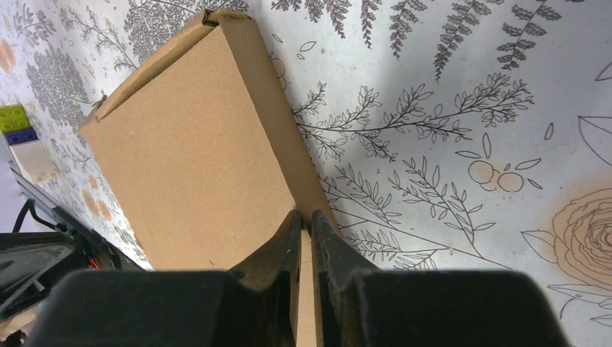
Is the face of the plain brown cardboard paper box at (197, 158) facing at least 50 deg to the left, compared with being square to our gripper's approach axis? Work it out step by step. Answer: Normal (right, down, forward): x=-0.50, y=0.35, z=-0.79
Fingers: x=0.01, y=-0.76, z=0.65
Result: No
